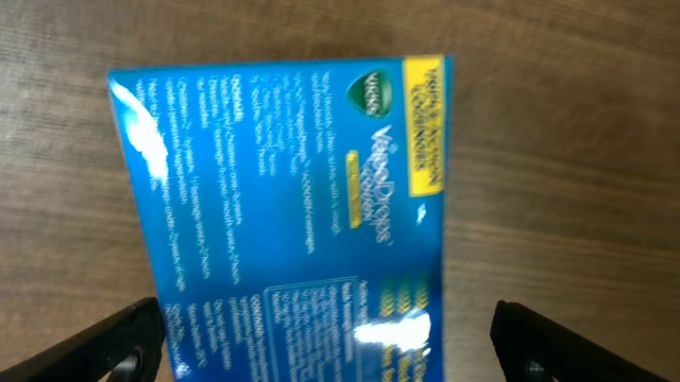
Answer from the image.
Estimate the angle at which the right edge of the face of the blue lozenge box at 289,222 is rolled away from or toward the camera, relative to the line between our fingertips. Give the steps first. Normal (right, down, forward): [0.19, 0.20, -0.96]
Line between the fingertips: [1.00, 0.01, 0.00]
Result: 11 degrees away from the camera
